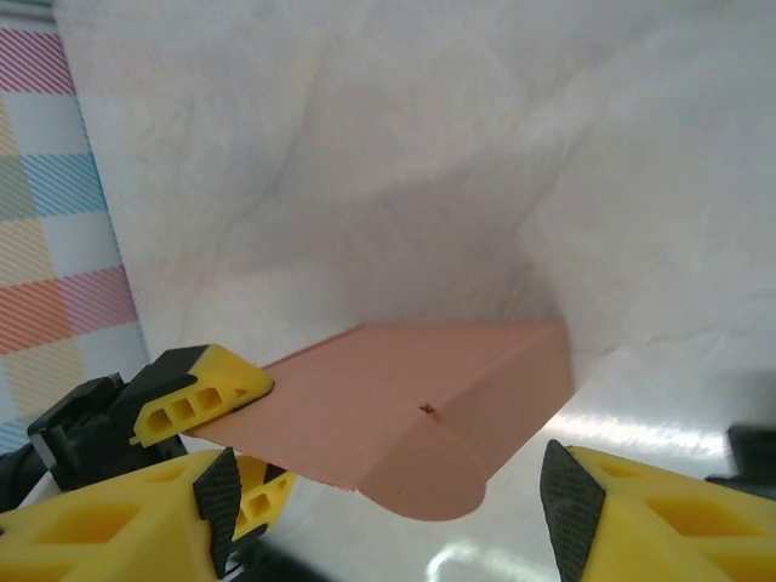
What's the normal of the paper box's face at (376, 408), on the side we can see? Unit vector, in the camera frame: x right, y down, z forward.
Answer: [-0.26, -0.96, -0.14]
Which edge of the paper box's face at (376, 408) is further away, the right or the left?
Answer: The left edge
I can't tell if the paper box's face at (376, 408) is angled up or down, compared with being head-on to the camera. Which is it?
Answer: Up
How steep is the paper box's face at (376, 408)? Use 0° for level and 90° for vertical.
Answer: 87°
